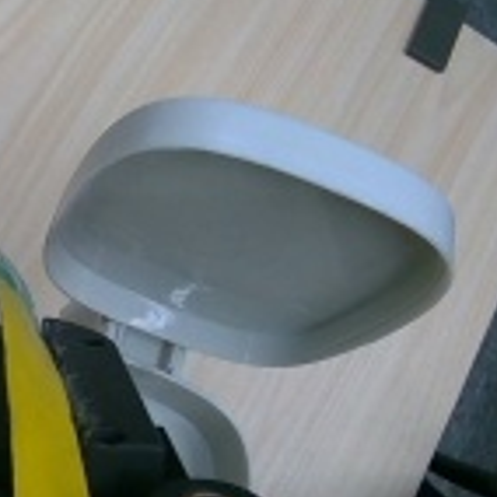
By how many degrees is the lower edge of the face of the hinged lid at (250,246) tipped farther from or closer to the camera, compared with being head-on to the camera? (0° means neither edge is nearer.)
farther from the camera by 57 deg
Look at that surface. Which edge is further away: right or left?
the left edge
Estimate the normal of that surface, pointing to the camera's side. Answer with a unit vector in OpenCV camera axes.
(-0.15, 0.83, -0.53)
